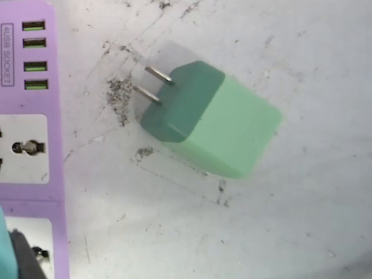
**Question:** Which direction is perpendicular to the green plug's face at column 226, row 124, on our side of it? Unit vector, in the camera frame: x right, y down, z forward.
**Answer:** x=0.52, y=0.04, z=-0.85

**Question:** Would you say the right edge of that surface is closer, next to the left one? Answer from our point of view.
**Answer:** no

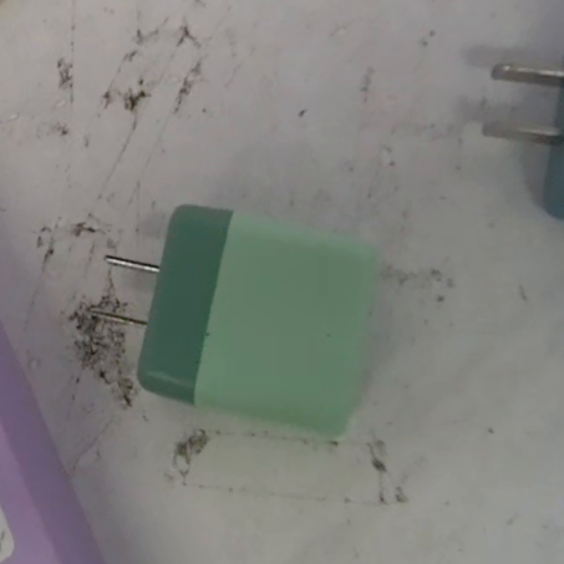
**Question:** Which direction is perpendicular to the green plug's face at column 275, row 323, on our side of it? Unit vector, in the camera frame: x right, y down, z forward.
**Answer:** x=0.00, y=-0.17, z=-0.99

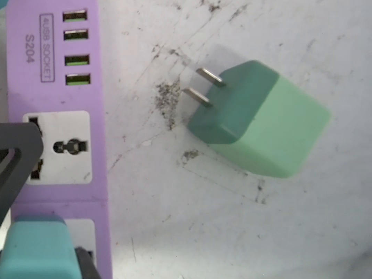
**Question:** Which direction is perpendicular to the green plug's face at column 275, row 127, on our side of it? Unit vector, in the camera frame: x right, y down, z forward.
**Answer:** x=0.50, y=0.02, z=-0.87

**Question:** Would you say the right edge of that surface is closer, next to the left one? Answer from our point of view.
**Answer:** no

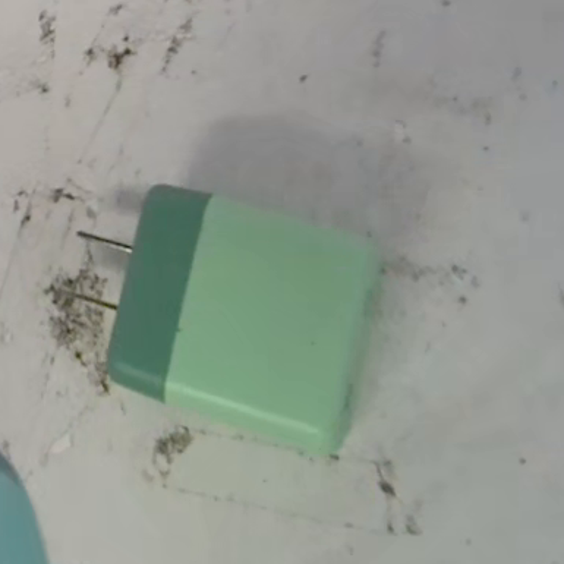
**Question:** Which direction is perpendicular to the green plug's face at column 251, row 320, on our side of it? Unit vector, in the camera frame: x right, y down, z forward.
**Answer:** x=-0.10, y=-0.09, z=-0.99

